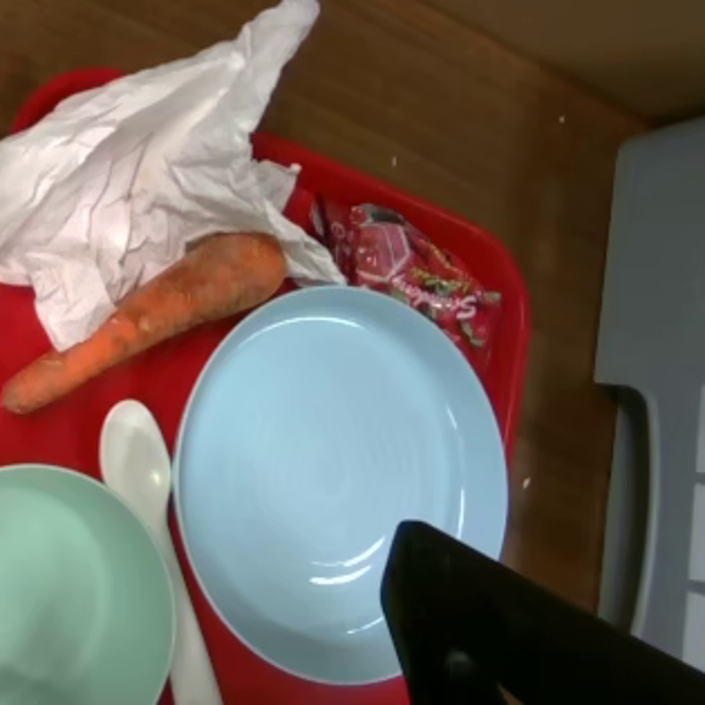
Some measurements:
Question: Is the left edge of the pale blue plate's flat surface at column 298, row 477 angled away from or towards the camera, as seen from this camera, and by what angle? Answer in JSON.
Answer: {"direction": "towards", "degrees": 35}

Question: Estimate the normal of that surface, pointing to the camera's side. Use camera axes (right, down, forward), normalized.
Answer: x=0.63, y=-0.07, z=-0.77

